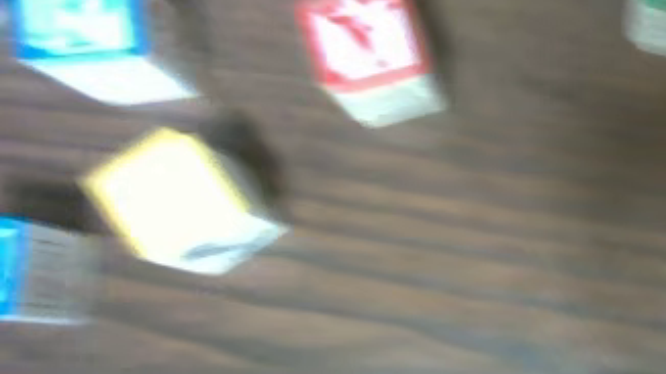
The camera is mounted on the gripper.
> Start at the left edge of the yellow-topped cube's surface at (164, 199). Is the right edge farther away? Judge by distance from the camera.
Nope.
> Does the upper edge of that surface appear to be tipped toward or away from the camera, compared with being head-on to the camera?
Away.
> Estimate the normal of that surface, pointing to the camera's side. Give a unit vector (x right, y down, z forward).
[-0.32, -0.23, -0.92]
